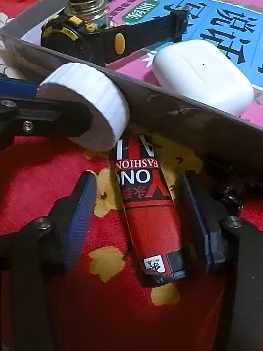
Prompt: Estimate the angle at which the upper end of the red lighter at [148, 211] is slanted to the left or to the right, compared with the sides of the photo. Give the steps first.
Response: Ends: upper [129, 137]; lower [168, 283]
Result: left by 15 degrees

